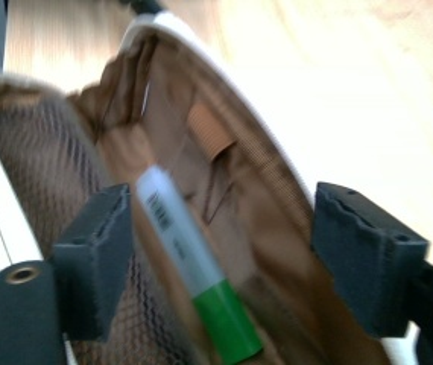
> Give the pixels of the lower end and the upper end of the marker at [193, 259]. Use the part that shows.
[247, 359] and [145, 170]
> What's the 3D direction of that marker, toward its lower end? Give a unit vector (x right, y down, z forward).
(0.50, 0.76, -0.42)
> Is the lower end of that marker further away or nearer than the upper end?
nearer
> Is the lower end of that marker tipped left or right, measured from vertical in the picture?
right
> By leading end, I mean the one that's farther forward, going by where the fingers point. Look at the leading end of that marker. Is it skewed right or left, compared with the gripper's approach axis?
left
